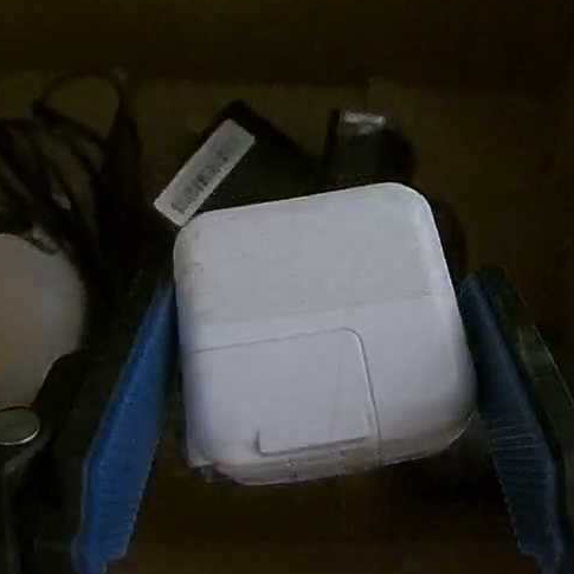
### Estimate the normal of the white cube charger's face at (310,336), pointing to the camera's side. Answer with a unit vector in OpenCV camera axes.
x=-0.06, y=-0.39, z=-0.92

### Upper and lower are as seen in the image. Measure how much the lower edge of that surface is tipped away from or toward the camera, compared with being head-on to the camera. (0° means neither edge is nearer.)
19 degrees toward the camera

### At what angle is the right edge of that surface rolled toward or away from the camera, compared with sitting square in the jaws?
2 degrees toward the camera

